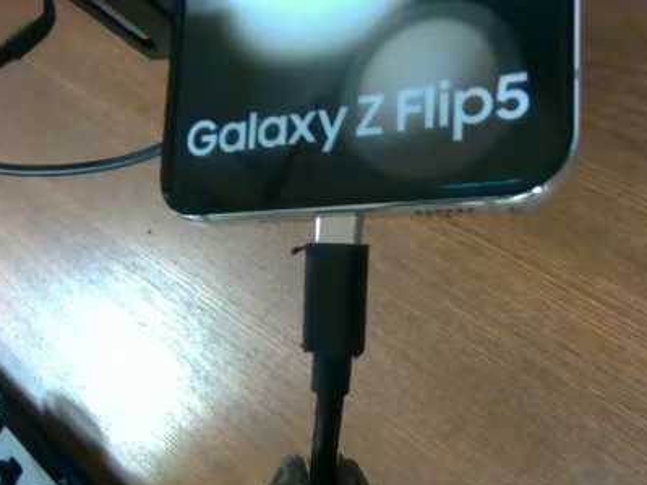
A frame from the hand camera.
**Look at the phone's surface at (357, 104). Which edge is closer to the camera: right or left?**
the right edge

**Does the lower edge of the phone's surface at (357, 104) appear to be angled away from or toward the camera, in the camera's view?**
toward the camera

